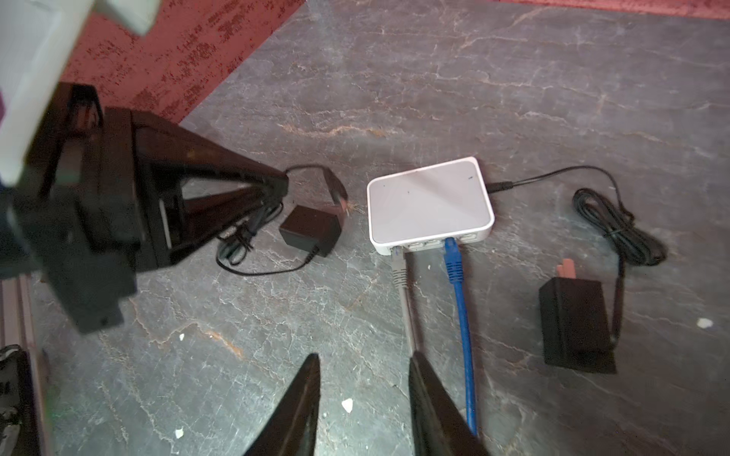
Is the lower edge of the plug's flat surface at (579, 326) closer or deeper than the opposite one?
Closer.

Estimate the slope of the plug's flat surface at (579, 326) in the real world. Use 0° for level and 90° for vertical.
1°.

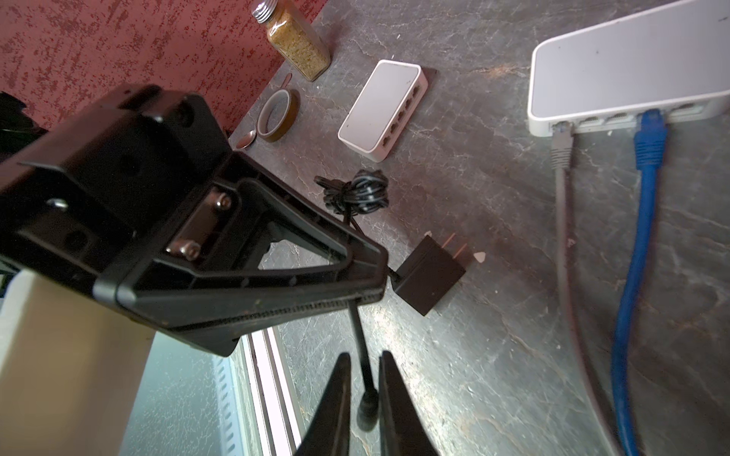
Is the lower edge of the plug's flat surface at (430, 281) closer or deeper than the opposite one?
Deeper.

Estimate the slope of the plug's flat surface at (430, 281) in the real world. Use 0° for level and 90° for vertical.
45°.

